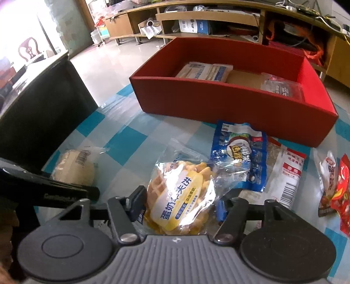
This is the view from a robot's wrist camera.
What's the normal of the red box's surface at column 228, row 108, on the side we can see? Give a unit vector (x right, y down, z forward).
(-0.36, 0.78, -0.52)

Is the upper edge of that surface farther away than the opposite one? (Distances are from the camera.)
nope

